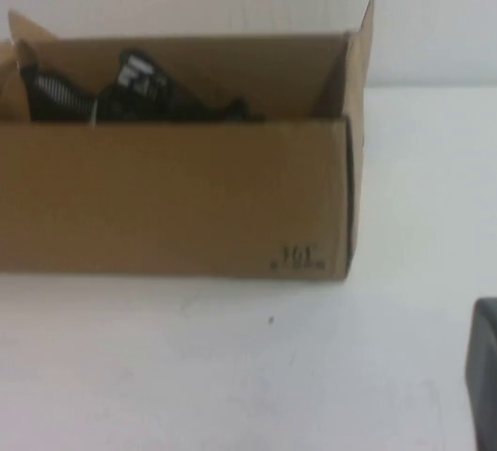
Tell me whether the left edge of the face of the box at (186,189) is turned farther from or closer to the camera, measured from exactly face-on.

farther

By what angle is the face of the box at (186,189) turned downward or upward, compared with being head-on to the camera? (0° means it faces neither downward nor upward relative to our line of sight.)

down by 34 deg

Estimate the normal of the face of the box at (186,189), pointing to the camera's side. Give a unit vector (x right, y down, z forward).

(-0.17, 0.60, -0.78)

